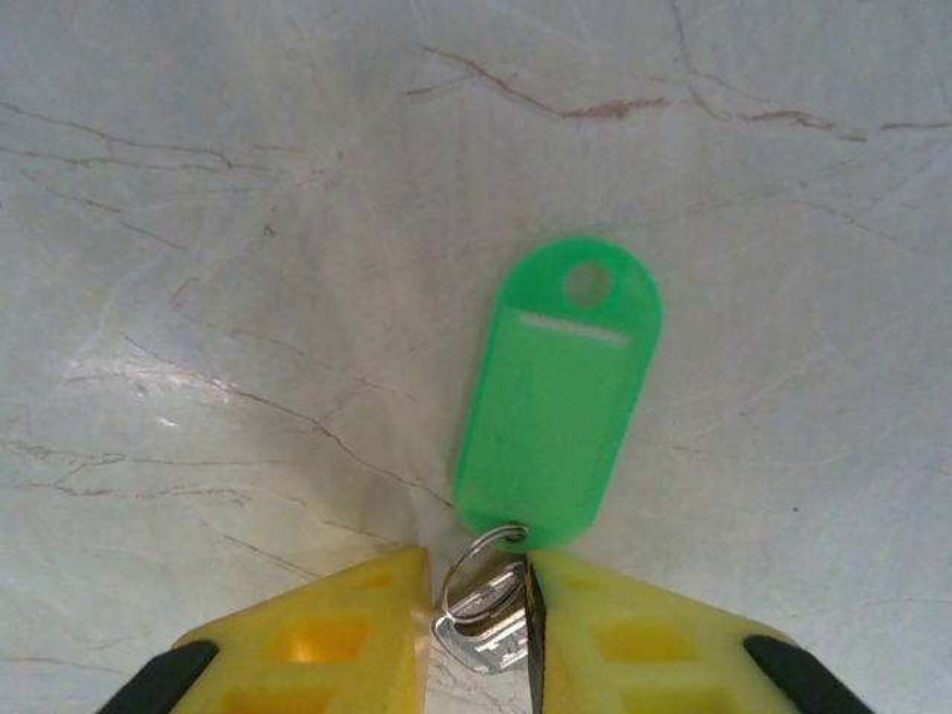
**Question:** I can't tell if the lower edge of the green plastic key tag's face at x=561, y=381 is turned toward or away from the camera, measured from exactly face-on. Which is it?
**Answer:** away

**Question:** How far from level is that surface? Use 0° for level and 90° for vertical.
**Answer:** 1 degree

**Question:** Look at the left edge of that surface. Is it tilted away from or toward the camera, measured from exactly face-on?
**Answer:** toward

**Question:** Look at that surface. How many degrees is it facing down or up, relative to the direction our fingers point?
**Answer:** up by 5 degrees

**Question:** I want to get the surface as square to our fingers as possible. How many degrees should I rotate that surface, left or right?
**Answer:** turn it left by 7 degrees

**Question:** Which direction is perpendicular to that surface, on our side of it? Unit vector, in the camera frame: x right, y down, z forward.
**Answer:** [0.12, 0.35, -0.93]

